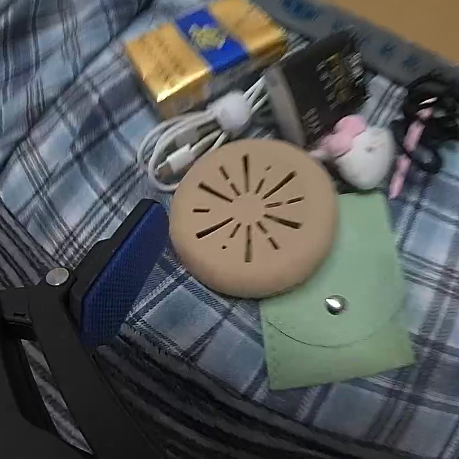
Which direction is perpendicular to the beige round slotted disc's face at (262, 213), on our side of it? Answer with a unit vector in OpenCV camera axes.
[-0.19, -0.35, -0.92]
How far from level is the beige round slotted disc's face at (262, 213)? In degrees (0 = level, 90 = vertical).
7°
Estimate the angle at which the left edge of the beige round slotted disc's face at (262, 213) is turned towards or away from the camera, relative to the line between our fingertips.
0°
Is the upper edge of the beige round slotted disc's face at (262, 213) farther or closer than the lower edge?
Farther
